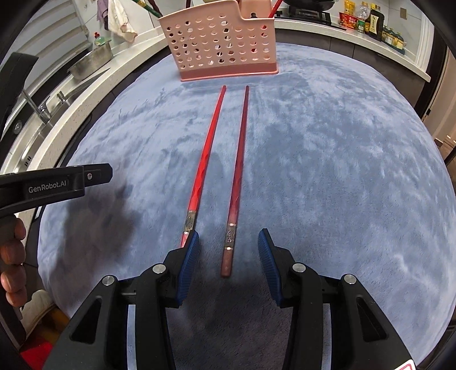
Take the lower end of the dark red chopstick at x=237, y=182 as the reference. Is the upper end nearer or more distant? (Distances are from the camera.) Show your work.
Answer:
Ends: upper x=247, y=86; lower x=224, y=278
Axis, lower to upper (right, down, forward): (0.13, -0.86, 0.49)
Result: more distant
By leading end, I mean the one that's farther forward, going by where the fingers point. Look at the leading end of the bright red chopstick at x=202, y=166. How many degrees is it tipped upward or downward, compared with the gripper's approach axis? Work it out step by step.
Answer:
Ends: upper x=224, y=85; lower x=185, y=248
Axis, lower to upper (right, down, forward): (0.11, -0.86, 0.50)
Fingers: (0.00, -0.22, 0.98)
Result: 47 degrees upward
